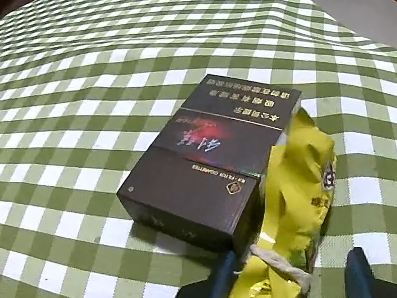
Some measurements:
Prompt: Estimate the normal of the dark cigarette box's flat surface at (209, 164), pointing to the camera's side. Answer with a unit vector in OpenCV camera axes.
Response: [-0.19, -0.68, -0.71]

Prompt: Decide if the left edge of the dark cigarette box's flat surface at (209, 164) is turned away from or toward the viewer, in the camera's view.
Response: away

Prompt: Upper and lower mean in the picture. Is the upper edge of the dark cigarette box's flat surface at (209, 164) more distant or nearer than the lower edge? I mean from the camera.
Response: more distant

